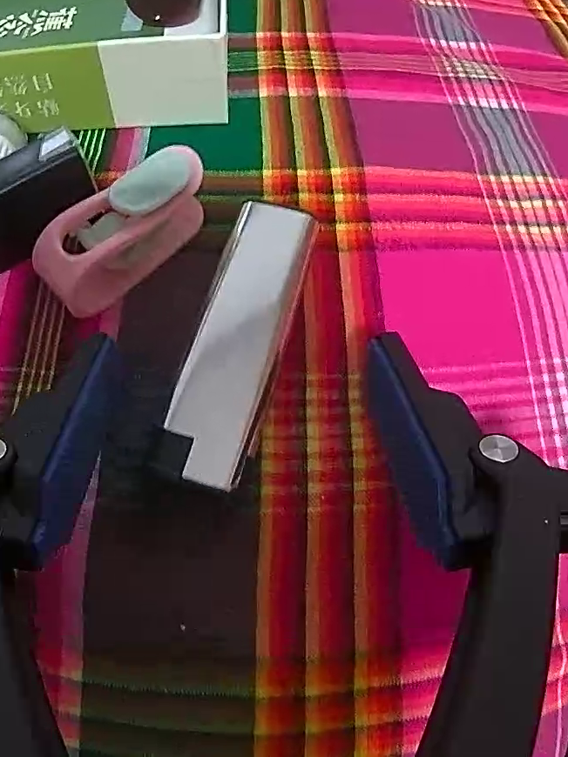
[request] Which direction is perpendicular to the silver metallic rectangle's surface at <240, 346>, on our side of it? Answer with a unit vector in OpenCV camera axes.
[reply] (0.06, -0.31, -0.95)
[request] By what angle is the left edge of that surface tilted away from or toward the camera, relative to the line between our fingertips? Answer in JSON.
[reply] {"direction": "away", "degrees": 1}
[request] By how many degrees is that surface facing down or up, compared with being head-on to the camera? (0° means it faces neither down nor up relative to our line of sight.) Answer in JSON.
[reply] {"direction": "up", "degrees": 21}
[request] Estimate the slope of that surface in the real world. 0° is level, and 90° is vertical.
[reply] 2 degrees
